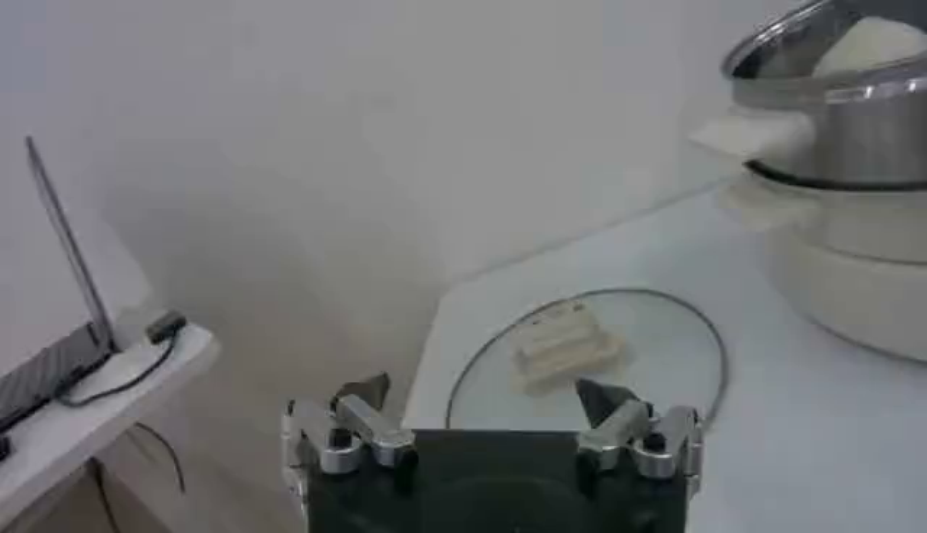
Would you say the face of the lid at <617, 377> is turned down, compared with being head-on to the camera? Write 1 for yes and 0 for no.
0

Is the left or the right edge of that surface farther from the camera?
left

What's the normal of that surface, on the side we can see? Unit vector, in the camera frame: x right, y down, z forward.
[-0.44, -0.80, -0.40]

